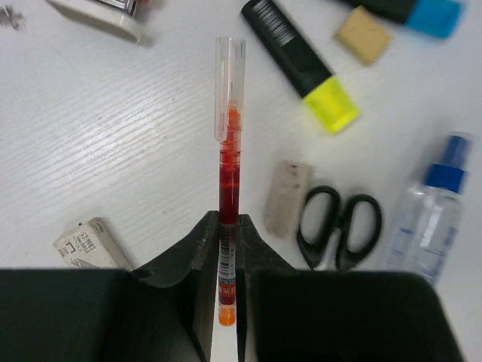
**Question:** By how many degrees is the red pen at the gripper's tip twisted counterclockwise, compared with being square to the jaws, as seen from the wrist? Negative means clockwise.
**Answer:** -2

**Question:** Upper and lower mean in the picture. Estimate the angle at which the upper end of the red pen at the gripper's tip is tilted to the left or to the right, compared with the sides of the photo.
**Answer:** 1° to the right.

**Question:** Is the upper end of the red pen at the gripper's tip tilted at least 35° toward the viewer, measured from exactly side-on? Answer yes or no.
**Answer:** No.

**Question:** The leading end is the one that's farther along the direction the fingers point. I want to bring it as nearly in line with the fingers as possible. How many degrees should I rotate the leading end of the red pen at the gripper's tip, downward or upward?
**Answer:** Turn it 51° downward.

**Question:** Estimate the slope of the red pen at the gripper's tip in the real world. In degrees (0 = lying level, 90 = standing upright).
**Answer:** 7°.

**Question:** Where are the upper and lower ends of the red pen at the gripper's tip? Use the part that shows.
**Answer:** (x=232, y=37) and (x=225, y=325)

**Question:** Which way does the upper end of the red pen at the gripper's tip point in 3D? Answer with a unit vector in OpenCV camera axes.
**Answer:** (0.03, -0.98, -0.19)

